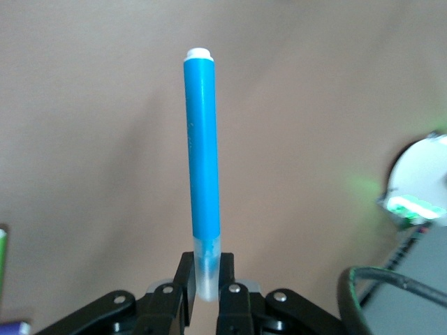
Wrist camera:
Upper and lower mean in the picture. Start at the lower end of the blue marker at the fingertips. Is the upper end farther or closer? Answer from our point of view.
closer
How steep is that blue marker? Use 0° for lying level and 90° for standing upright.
13 degrees
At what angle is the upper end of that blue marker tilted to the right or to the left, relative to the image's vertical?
left by 3 degrees
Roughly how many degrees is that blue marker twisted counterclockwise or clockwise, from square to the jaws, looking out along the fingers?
CCW by 1 degree
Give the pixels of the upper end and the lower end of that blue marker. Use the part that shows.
(198, 47) and (210, 301)
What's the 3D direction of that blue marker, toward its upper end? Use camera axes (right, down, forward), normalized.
x=-0.03, y=-0.99, z=-0.15
